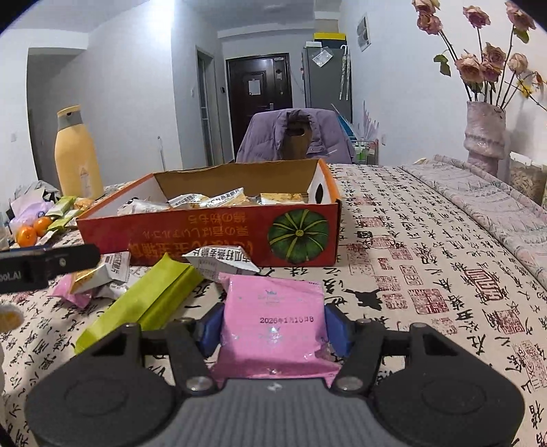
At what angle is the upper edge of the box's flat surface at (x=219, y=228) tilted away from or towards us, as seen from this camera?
30 deg towards.
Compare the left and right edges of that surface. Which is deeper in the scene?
Left.
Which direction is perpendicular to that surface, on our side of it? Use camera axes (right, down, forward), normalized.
x=-0.09, y=0.46, z=-0.88
